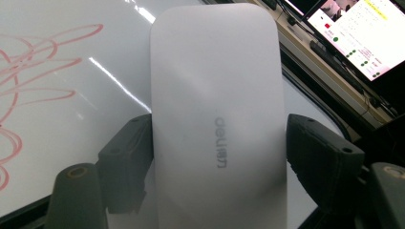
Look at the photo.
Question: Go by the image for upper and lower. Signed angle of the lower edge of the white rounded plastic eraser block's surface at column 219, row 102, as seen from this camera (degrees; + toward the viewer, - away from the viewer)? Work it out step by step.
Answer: Normal (right, down, forward): [0.01, -0.08, -1.00]
Result: 8

